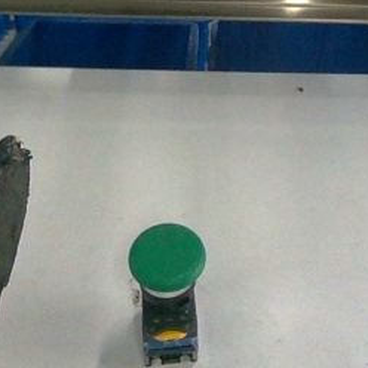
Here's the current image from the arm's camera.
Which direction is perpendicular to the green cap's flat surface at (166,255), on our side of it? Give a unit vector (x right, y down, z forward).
(-0.04, -0.71, -0.71)

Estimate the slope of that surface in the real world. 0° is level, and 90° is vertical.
3 degrees

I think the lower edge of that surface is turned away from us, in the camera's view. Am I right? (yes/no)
no

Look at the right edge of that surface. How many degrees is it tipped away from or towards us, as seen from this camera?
4 degrees towards

